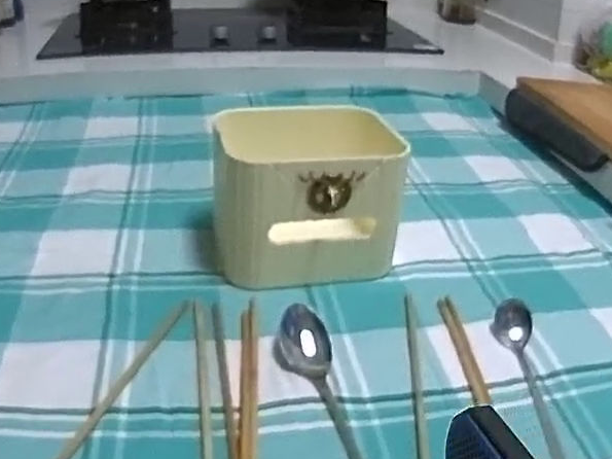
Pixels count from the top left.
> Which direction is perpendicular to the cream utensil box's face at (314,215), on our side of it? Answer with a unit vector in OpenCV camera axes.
x=0.25, y=0.51, z=-0.83
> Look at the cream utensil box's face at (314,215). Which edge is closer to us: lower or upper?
Upper
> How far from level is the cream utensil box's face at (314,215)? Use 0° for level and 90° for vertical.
89°
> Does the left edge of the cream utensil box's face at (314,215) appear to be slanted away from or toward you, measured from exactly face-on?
Toward
